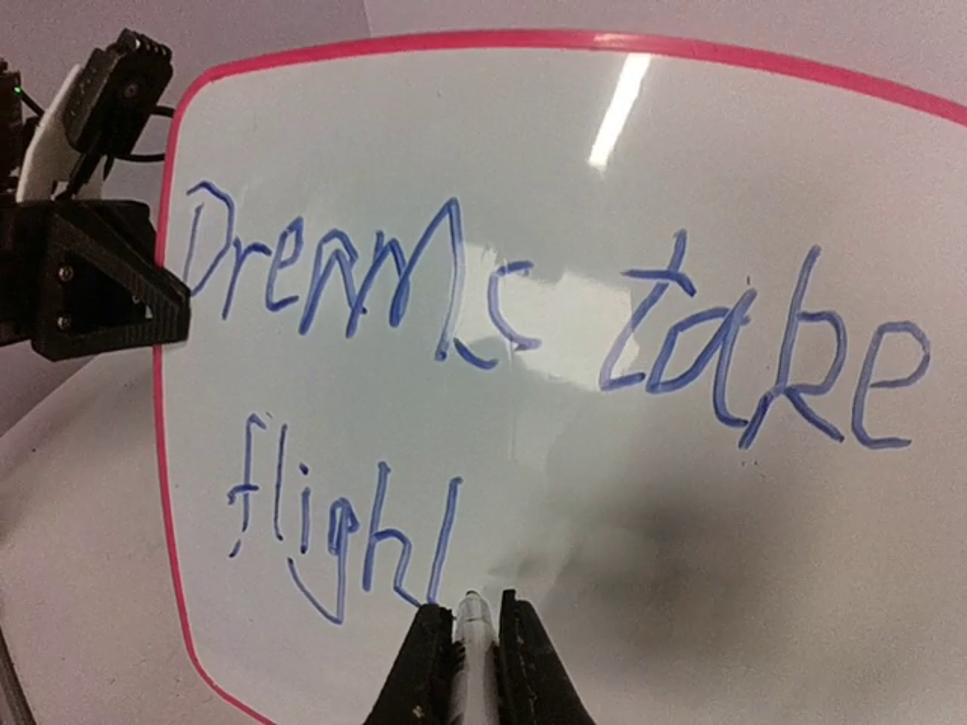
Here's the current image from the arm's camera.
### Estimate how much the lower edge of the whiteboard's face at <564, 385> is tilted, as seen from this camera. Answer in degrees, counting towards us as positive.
-10

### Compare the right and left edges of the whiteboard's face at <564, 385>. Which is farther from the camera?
Left

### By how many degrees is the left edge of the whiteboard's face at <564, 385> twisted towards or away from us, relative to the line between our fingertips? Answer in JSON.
{"direction": "away", "degrees": 21}

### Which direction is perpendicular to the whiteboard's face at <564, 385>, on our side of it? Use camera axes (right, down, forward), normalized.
[-0.34, 0.13, -0.93]

